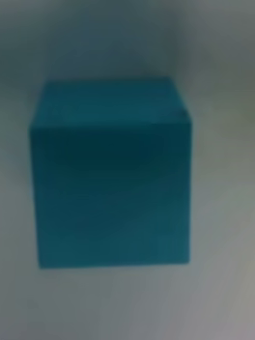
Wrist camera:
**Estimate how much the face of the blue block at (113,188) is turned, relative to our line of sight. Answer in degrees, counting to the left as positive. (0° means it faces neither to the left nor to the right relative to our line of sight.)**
0

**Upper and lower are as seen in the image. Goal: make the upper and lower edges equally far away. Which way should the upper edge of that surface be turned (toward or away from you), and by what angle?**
Turn it away from me by 26°.

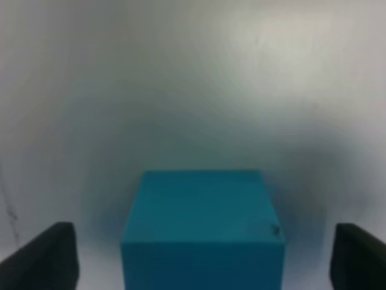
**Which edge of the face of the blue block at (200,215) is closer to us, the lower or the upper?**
The lower edge.

